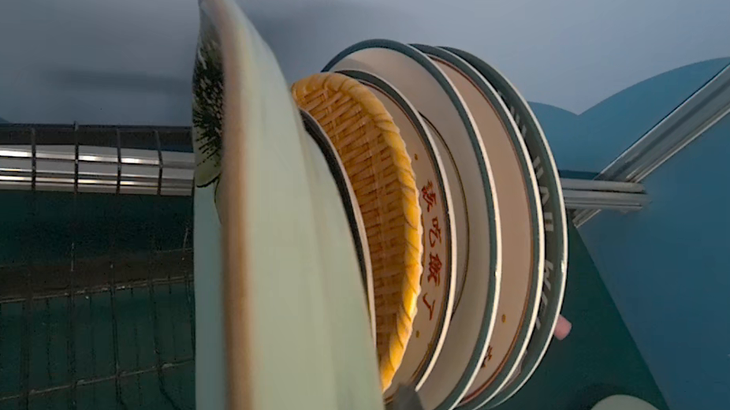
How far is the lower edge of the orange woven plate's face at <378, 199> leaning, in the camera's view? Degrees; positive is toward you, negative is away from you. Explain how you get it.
Normal (right, down, forward): [-0.71, -0.08, -0.70]
Result: 7
